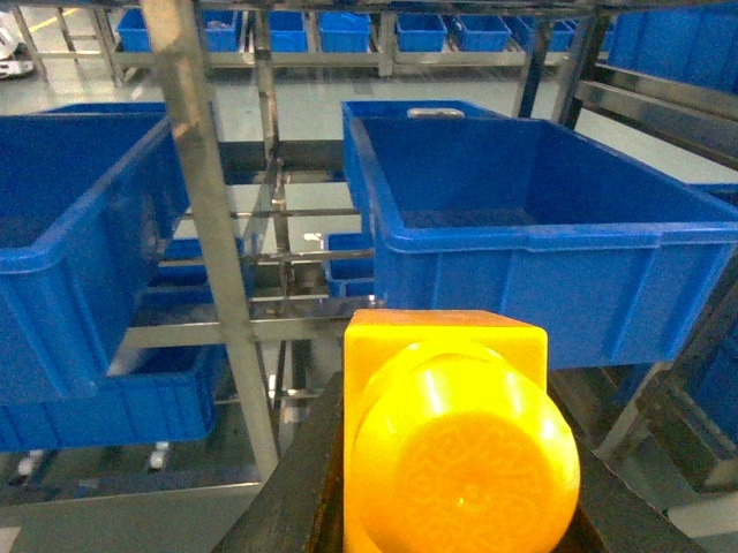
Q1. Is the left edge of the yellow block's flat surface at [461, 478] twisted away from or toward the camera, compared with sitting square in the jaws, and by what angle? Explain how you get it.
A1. Normal (right, down, forward): x=-0.03, y=0.06, z=-1.00
Line between the fingertips: x=1.00, y=-0.03, z=-0.03
Result: 0°.

